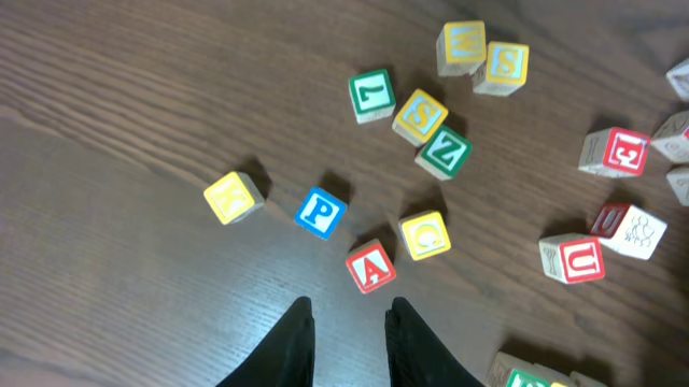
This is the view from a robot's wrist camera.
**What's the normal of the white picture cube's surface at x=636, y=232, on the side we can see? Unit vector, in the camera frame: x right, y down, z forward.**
(-0.07, 0.00, -1.00)

